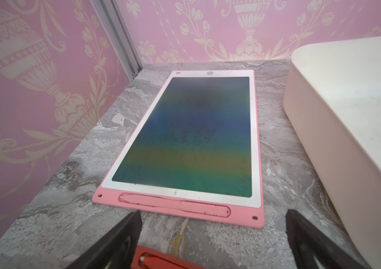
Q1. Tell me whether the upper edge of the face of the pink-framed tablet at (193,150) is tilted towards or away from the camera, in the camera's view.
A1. away

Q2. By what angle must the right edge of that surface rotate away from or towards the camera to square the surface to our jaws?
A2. turn it 5° away from the camera

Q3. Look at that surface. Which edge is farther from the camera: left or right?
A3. left

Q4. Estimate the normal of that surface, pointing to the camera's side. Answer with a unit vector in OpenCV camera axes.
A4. [-0.19, -0.67, -0.72]

